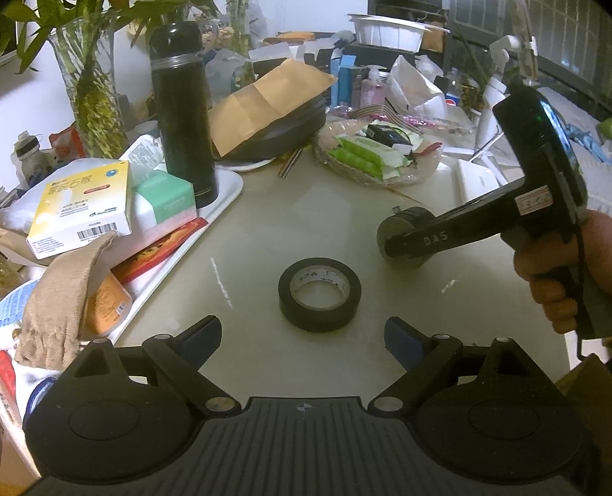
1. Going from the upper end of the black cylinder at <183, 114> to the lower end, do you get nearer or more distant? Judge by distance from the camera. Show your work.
Ends: lower <203, 206>; upper <171, 23>
Axis, upper to lower (right, down, forward): (0.00, 0.74, 0.67)
Result: more distant
